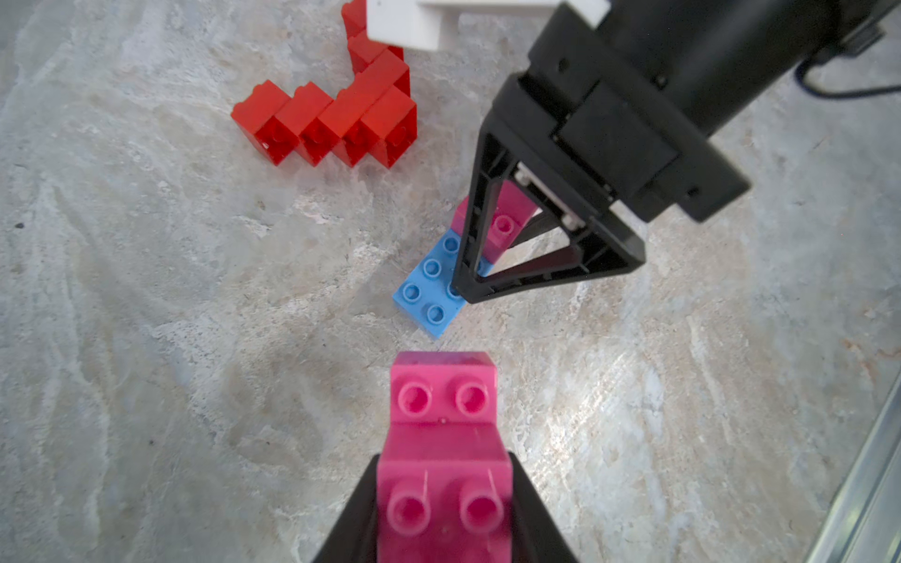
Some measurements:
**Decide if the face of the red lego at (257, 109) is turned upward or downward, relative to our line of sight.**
Up.

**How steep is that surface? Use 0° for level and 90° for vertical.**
1°.

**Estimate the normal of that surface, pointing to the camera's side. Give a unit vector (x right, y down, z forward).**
x=0.08, y=-0.20, z=-0.98

